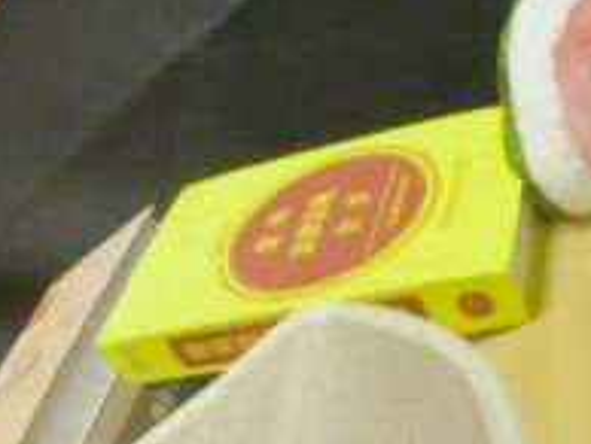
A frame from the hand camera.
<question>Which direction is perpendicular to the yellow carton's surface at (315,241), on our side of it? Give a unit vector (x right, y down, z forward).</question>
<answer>x=-0.47, y=-0.71, z=-0.52</answer>
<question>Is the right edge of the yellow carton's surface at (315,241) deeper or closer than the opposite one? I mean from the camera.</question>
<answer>Closer.</answer>
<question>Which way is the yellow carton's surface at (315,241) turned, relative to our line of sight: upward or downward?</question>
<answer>Up.</answer>
